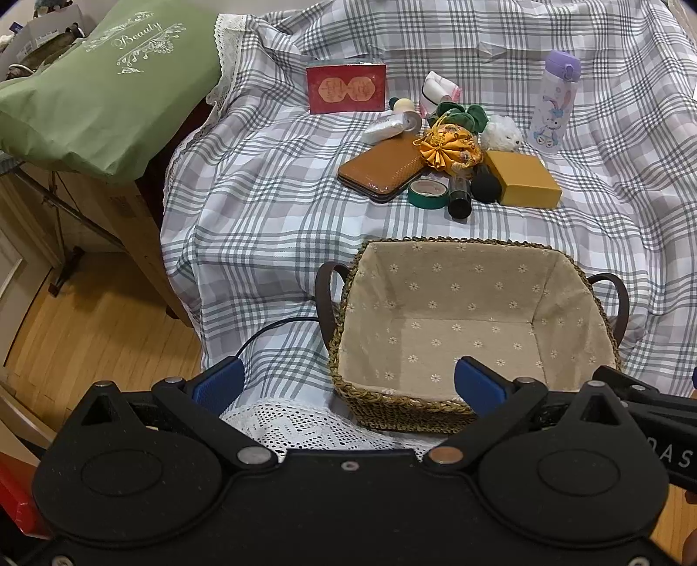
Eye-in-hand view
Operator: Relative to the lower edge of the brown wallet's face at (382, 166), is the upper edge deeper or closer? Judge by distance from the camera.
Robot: Deeper
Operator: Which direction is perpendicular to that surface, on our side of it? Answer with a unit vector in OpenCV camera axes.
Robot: [-0.05, -0.56, -0.83]
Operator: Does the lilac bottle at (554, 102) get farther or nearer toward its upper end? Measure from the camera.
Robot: Nearer
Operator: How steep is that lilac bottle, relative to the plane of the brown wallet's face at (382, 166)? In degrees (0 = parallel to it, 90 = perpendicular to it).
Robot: 87°
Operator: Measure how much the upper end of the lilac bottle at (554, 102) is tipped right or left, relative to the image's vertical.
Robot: 14° right
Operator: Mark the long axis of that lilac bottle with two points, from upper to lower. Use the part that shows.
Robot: (565, 51) and (540, 152)
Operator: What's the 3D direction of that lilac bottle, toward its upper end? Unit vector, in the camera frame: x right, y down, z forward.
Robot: [-0.08, -0.59, -0.81]
